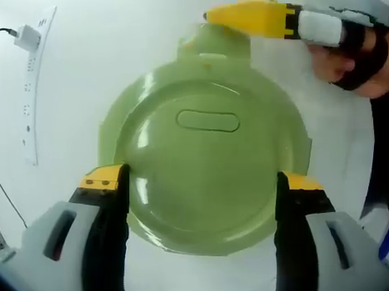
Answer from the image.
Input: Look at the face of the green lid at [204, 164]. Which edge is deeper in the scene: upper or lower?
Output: lower
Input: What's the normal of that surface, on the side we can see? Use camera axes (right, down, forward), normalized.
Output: x=-0.05, y=0.14, z=-0.99
